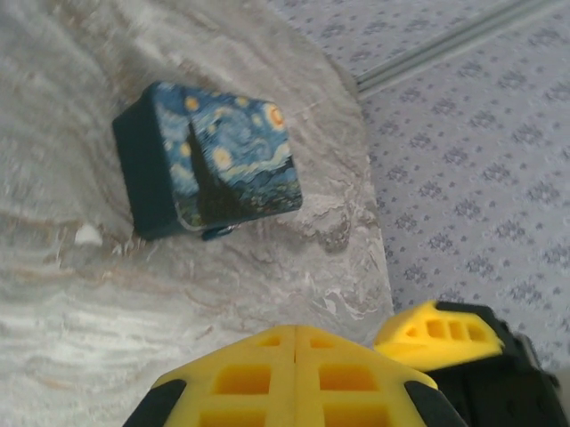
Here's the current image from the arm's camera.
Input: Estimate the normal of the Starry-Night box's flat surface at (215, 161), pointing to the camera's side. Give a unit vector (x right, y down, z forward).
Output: (0.76, -0.21, -0.62)
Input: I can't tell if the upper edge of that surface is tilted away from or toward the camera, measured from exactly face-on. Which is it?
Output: Away from the camera.
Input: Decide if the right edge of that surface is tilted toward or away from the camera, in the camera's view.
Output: Away from the camera.
